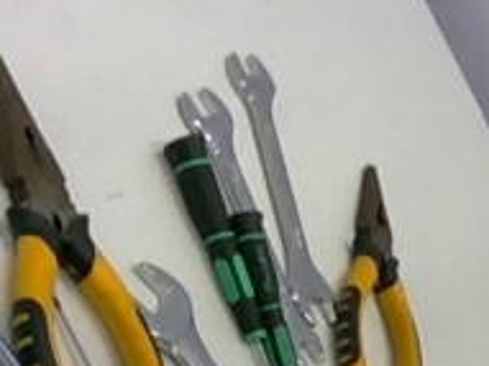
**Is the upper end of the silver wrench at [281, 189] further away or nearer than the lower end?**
further away

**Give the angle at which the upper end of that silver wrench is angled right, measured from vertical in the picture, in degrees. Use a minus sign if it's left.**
-15

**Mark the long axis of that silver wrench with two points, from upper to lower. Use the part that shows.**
[244, 51] and [315, 319]

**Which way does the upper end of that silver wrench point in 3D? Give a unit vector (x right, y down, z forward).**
[-0.20, -0.88, 0.44]

